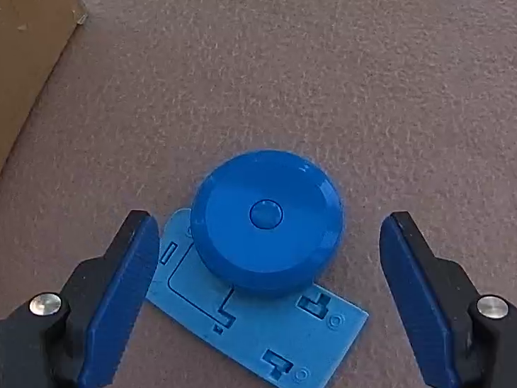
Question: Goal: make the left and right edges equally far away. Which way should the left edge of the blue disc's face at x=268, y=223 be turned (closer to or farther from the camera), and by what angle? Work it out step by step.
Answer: Normal (right, down, forward): (-0.07, -0.37, -0.92)
Result: Turn it 3° closer to the camera.

